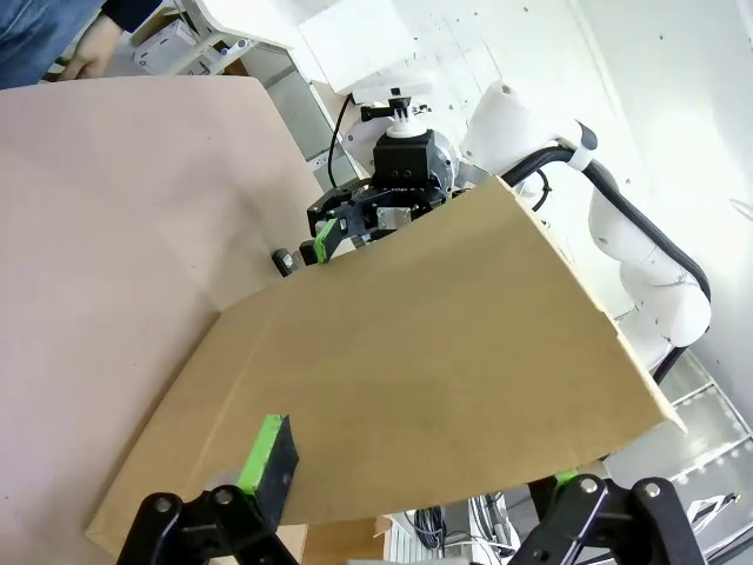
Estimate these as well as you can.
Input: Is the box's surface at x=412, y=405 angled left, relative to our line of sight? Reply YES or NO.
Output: YES
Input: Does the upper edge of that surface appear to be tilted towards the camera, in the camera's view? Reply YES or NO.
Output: NO
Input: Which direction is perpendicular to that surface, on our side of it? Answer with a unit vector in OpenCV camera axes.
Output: [-0.48, -0.81, -0.33]
